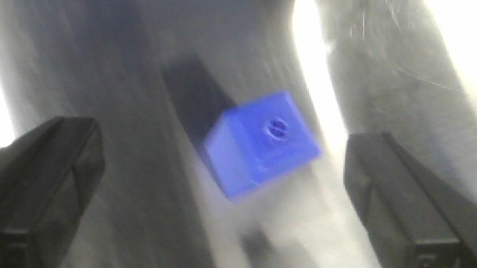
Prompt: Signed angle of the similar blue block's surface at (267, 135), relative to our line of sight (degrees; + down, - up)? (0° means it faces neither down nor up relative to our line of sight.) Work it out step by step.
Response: Normal (right, down, forward): x=0.18, y=-0.35, z=-0.92
Result: -21

